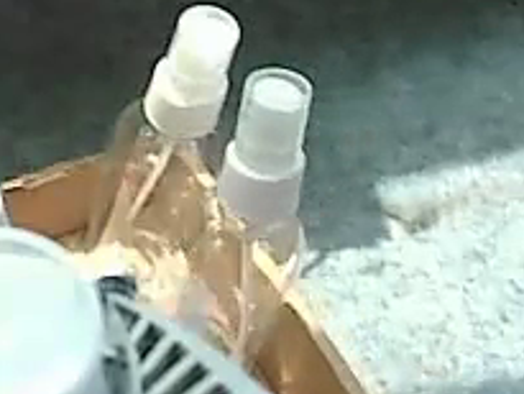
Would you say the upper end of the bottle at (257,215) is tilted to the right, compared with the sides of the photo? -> Yes
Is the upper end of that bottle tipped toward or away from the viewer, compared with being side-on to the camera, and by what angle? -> 53 degrees toward
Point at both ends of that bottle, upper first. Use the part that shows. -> (279,67) and (234,364)
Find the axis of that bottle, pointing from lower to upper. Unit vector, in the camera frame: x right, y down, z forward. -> [0.10, -0.63, -0.77]
